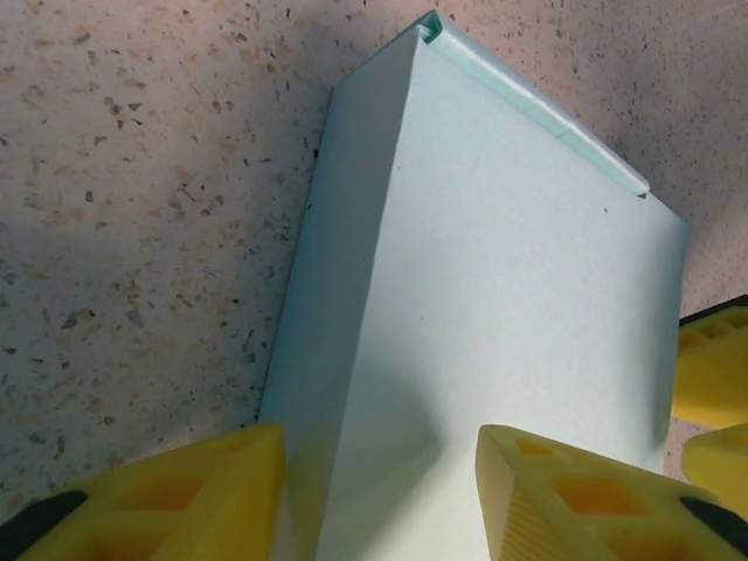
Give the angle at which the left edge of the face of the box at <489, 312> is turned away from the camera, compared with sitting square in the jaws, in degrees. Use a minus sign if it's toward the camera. -35
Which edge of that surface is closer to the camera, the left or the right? Left.
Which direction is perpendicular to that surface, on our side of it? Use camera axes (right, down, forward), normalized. x=0.55, y=-0.01, z=-0.83
